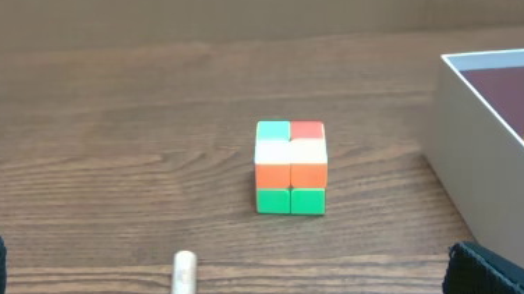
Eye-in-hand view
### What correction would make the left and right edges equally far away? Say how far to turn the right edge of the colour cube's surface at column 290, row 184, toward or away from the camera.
0°

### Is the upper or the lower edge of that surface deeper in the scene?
Lower

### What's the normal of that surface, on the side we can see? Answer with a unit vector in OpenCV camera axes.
(-0.05, 0.62, -0.78)

